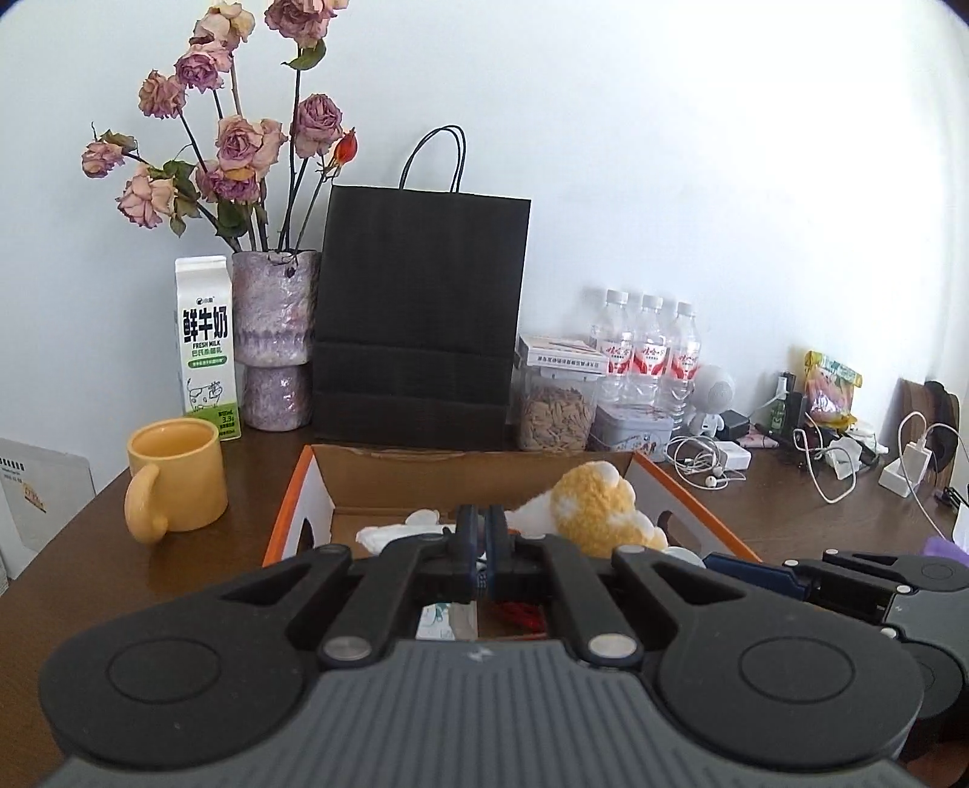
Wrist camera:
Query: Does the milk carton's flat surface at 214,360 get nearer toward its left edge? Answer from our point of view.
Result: yep
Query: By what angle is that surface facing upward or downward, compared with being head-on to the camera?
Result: 11 degrees down
